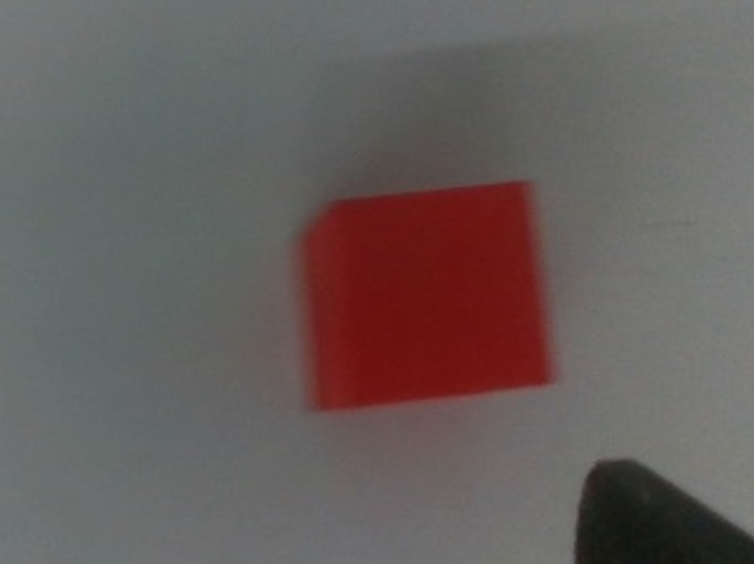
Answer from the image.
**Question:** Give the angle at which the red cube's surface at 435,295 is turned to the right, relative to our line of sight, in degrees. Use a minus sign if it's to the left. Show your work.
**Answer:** Normal (right, down, forward): x=0.17, y=-0.03, z=-0.99
Result: 12

